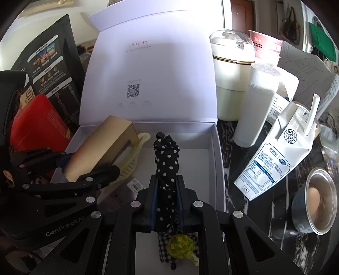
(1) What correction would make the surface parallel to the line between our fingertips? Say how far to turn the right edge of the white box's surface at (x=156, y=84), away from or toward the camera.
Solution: Turn it 12 degrees away from the camera
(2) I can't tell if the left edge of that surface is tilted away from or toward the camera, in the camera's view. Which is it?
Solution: Away
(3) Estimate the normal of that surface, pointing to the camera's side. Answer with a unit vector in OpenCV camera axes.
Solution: (-0.18, 0.01, -0.98)
